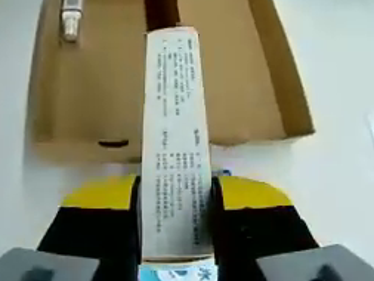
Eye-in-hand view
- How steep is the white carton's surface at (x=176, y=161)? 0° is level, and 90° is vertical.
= 10 deg.
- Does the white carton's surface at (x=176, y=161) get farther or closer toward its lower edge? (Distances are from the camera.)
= Closer.
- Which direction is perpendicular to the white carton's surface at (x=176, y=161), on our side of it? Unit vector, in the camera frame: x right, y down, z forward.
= [0.01, -0.38, -0.93]
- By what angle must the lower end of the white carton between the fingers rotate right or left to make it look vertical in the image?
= 0 deg.
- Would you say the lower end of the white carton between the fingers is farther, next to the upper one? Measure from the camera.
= No.
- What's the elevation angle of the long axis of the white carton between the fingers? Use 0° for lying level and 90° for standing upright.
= 5 deg.
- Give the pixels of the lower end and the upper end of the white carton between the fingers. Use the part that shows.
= (x=175, y=260) and (x=174, y=27)
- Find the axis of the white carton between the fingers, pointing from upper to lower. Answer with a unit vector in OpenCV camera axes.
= [0.02, 0.93, -0.38]
